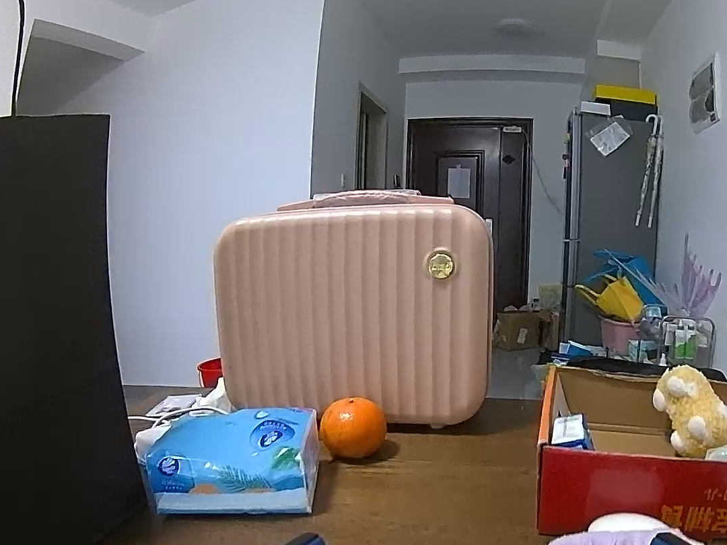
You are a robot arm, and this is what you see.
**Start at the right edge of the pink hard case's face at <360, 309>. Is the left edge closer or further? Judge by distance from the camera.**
further

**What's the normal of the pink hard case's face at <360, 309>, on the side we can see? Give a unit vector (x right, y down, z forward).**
x=-0.25, y=0.07, z=-0.96

